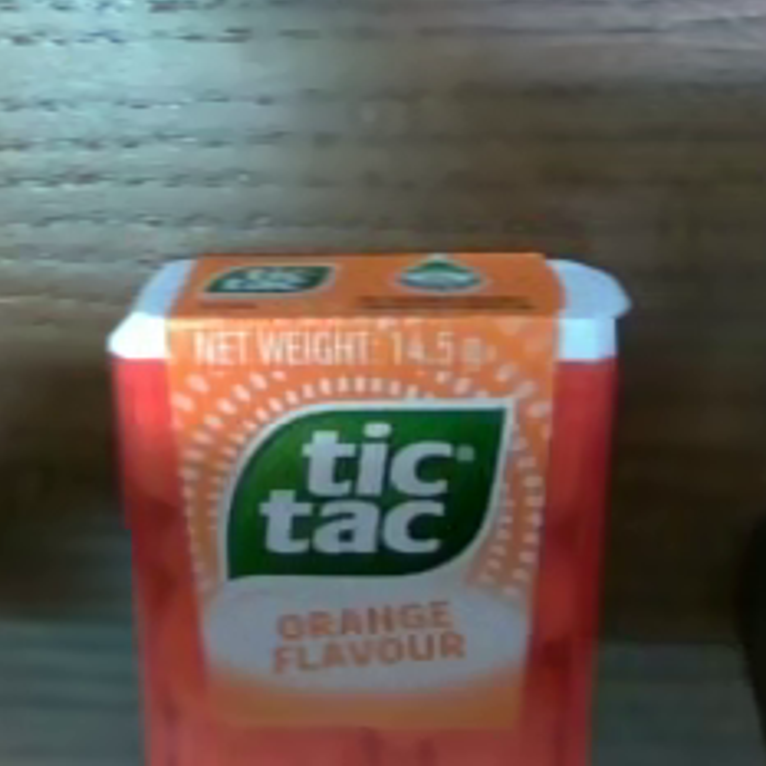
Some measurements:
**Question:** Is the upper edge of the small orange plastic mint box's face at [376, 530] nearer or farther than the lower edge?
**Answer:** Nearer

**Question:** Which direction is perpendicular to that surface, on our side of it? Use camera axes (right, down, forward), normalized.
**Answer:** x=0.01, y=0.39, z=-0.92

